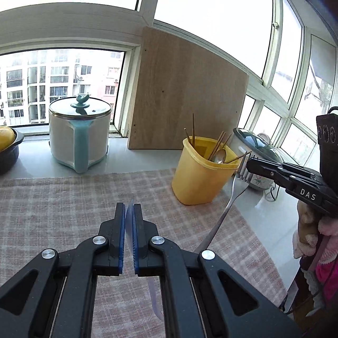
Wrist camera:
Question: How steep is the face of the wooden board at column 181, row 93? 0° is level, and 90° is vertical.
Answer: 81 degrees

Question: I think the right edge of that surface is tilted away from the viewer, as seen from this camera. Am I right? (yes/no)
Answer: yes

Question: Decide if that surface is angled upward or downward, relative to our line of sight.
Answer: downward

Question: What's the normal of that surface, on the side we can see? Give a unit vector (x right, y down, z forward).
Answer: (0.48, 0.51, -0.71)

